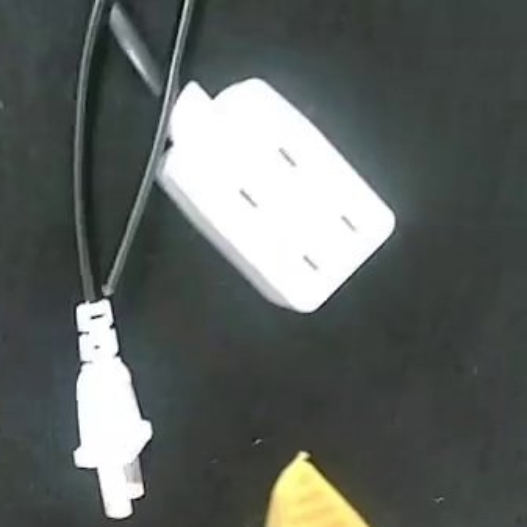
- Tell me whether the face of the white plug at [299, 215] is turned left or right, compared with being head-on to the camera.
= right
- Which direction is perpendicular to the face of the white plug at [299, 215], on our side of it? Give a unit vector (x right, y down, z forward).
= [0.34, 0.11, -0.93]
